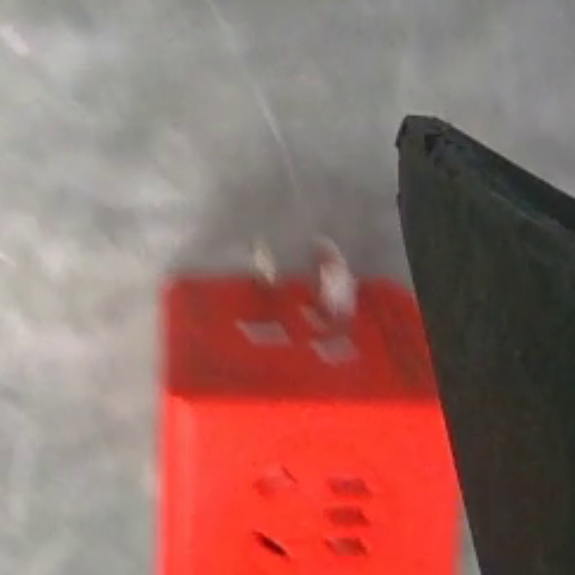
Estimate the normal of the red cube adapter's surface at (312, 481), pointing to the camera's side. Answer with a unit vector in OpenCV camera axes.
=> [0.12, 0.35, -0.93]
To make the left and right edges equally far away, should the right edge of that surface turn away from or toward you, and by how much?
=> turn it toward me by 9 degrees
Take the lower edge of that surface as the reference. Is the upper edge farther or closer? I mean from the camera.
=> closer
